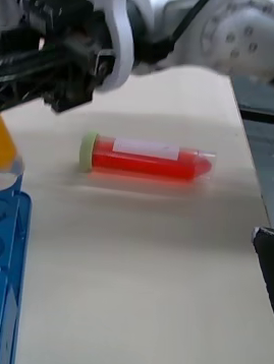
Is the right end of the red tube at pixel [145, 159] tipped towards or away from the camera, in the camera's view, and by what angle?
towards the camera by 5°
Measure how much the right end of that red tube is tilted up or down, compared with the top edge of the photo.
down by 9°
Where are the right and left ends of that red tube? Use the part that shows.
[211, 170] and [80, 149]
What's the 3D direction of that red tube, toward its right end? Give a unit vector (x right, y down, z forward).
[0.98, 0.17, -0.10]
